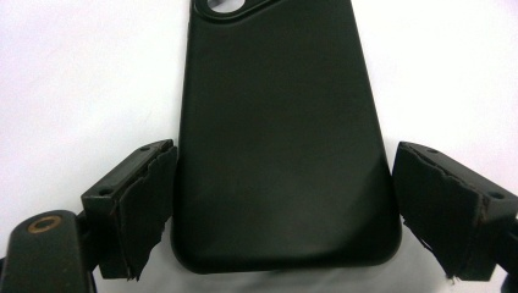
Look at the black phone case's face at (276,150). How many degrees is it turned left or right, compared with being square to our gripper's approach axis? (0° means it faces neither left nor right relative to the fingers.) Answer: 2 degrees left
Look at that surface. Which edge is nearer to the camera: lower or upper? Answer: The lower edge
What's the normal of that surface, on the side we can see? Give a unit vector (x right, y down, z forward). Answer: (-0.03, -0.34, -0.94)
